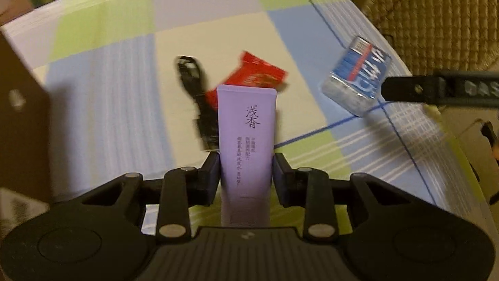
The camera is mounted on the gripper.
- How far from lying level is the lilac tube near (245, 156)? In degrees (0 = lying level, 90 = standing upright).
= 43 degrees
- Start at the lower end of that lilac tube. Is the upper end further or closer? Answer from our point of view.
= Closer
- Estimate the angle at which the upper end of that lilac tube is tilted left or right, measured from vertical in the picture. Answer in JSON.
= {"direction": "right", "degrees": 2}
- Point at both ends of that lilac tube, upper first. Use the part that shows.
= (248, 85) and (242, 227)
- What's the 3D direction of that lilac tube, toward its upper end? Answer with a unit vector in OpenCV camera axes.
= x=0.04, y=-0.93, z=-0.35
